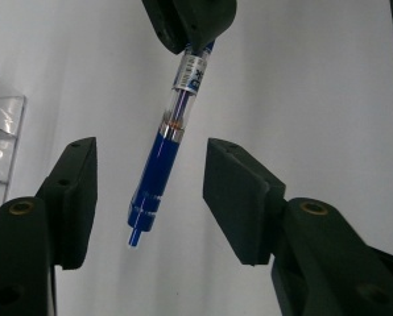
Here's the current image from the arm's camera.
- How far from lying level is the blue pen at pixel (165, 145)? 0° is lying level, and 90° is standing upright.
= 13 degrees.
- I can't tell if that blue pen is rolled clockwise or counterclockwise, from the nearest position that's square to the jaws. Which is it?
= CW.
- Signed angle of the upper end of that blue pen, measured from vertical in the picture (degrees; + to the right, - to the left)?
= 19
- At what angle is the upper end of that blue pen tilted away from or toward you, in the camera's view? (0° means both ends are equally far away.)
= Toward by 1 degree.
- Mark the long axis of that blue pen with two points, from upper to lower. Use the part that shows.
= (202, 39) and (130, 246)
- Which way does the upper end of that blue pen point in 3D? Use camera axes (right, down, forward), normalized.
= x=0.33, y=-0.94, z=-0.02
